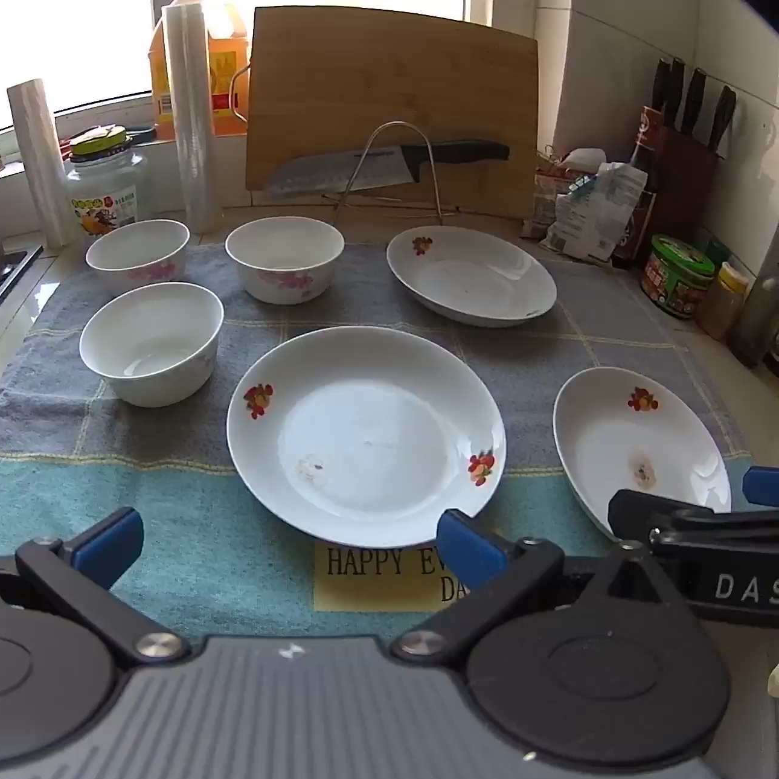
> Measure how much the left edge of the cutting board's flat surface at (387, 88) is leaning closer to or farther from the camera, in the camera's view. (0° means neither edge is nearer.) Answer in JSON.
{"direction": "closer", "degrees": 6}
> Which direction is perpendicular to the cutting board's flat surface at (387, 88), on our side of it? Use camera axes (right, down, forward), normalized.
(0.09, 0.40, -0.91)
